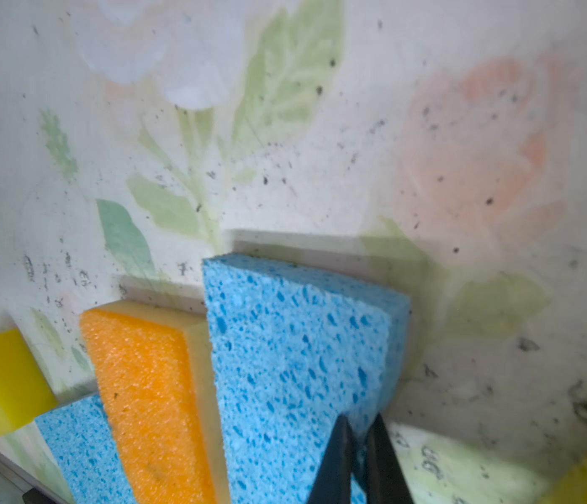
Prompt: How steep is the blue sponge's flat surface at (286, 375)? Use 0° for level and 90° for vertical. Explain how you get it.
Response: Normal (right, down, forward): [-0.62, 0.19, -0.76]
Up: [-0.58, 0.22, -0.78]
Result: 3 degrees

